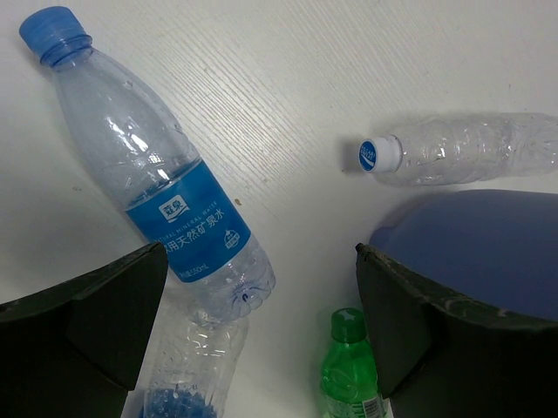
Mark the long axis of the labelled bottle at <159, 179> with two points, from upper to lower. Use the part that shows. <37, 12> and <254, 309>
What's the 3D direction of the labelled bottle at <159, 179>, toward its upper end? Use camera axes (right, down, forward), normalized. (-0.54, -0.82, -0.21)
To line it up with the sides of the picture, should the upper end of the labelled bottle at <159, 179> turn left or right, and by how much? turn it 36° right
